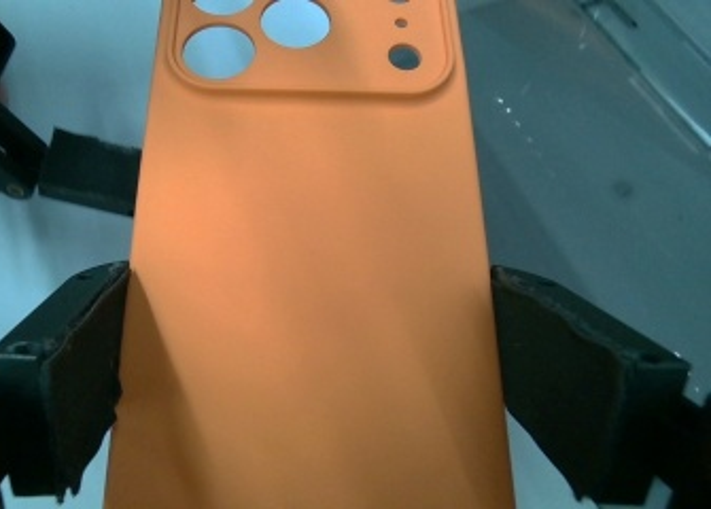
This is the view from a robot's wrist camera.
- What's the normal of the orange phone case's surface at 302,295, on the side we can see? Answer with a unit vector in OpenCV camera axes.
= (0.18, -0.25, -0.95)
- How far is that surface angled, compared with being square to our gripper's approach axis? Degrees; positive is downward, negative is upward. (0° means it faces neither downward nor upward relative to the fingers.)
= -32
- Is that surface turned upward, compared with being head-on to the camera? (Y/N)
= Y
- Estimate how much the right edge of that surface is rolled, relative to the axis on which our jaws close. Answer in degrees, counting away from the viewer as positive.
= -1
